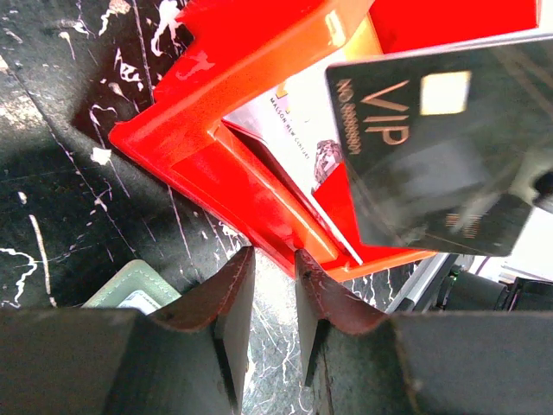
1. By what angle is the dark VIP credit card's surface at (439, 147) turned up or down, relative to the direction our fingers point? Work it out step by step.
Normal (right, down, forward): x=-0.32, y=0.77, z=-0.55
Fingers: x=0.01, y=-0.76, z=0.66
Result: 5 degrees down
